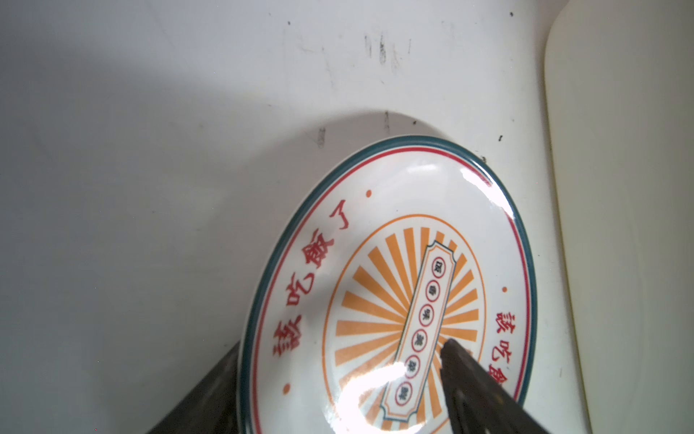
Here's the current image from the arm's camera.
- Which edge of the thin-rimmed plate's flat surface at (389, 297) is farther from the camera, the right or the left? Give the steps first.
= Normal (right, down, forward): (0.46, 0.01, -0.89)
Result: Right
